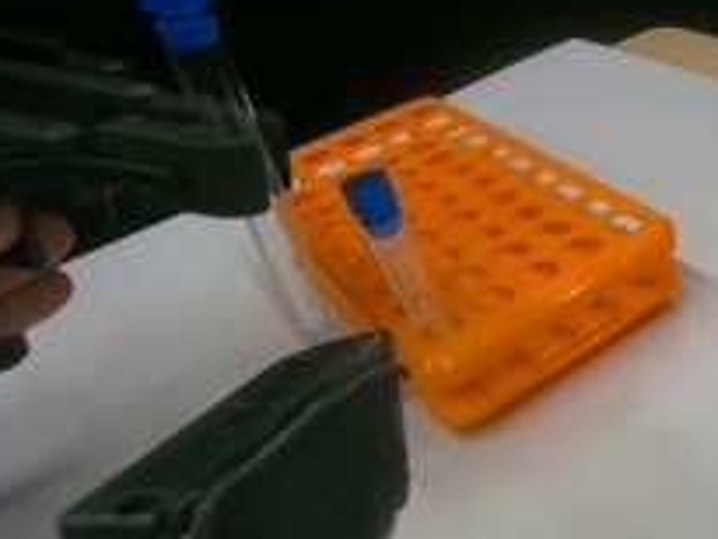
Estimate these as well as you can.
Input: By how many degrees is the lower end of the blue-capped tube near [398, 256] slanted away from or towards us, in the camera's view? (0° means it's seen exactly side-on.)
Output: away by 38 degrees
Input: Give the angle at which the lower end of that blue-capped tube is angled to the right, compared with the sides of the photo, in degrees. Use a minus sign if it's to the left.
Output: 26
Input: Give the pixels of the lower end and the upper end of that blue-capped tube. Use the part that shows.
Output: [436, 335] and [358, 173]
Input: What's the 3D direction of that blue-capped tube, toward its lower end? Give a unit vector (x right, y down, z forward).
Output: (0.35, 0.72, 0.60)
